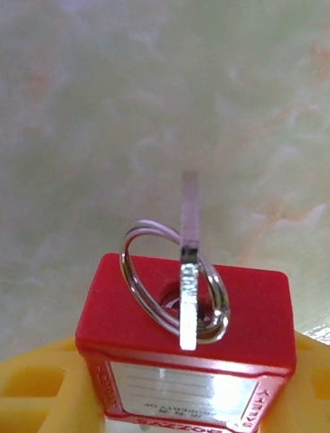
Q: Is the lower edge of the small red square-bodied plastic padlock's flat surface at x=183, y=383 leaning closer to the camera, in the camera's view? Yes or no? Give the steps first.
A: Normal (right, down, forward): x=-0.17, y=0.66, z=-0.74
Result: No
